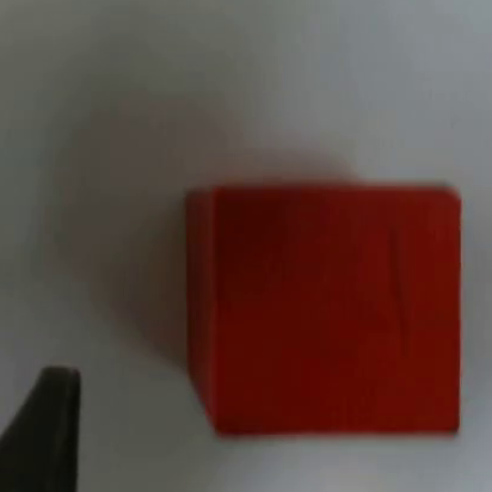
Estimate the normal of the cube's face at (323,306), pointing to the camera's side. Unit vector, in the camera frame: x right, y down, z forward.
(0.18, 0.00, -0.98)
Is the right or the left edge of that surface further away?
The right edge.
